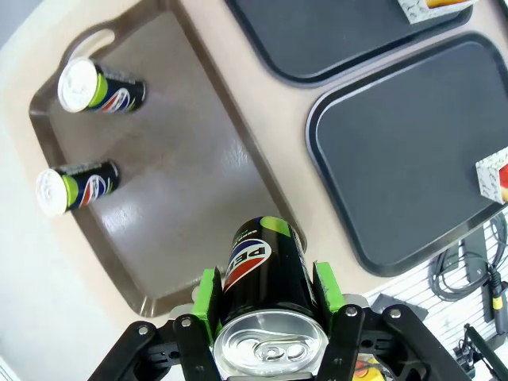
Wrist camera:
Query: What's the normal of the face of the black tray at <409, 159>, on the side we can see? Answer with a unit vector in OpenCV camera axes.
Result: [-0.08, 0.23, -0.97]
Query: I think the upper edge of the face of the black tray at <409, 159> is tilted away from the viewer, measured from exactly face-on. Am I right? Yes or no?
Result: no
